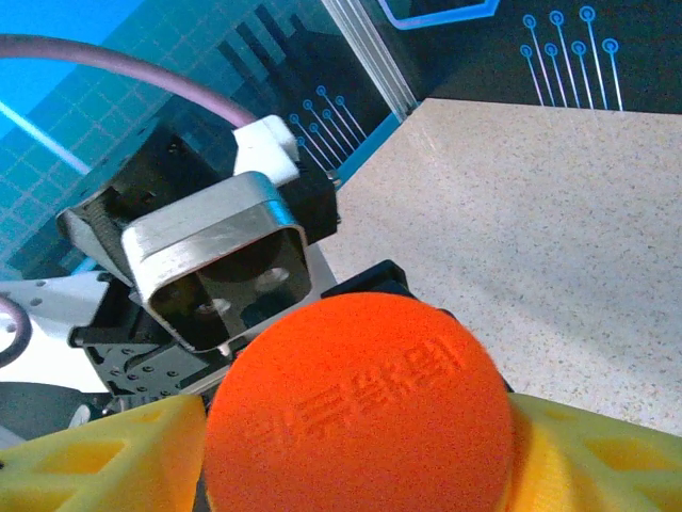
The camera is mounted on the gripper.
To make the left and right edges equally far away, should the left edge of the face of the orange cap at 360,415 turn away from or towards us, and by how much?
Turn it 2° towards us.
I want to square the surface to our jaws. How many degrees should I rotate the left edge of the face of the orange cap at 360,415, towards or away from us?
Turn it 3° towards us.
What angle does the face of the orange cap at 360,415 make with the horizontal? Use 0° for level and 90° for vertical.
32°.
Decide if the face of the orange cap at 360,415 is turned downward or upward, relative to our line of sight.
Upward.
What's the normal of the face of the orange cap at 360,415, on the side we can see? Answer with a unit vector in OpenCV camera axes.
x=-0.07, y=-0.57, z=-0.82
